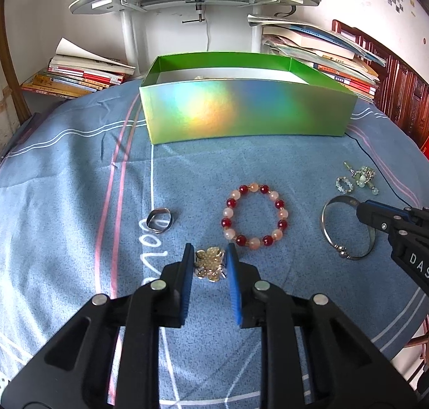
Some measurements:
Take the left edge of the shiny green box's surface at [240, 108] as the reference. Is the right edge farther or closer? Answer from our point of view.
Farther
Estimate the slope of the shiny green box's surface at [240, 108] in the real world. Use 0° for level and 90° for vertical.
89°
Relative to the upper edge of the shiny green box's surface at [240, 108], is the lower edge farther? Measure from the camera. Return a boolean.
True
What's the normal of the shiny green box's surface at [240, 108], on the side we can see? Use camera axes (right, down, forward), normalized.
x=0.16, y=0.80, z=-0.57
